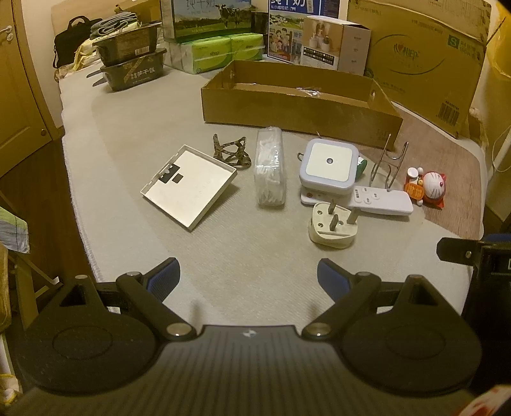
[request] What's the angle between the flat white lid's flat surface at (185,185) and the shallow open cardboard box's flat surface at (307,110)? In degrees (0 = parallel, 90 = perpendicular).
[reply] 78°
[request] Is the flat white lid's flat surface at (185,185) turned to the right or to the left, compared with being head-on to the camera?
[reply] left
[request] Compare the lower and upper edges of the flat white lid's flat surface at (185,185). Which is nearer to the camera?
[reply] the lower edge
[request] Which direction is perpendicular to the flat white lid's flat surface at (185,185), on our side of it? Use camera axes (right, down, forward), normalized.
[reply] x=-0.11, y=-0.49, z=-0.86
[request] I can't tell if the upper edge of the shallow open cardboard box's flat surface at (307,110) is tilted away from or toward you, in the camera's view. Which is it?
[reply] toward
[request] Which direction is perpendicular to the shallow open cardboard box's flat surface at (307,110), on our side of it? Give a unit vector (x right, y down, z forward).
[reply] x=-0.17, y=0.75, z=-0.64
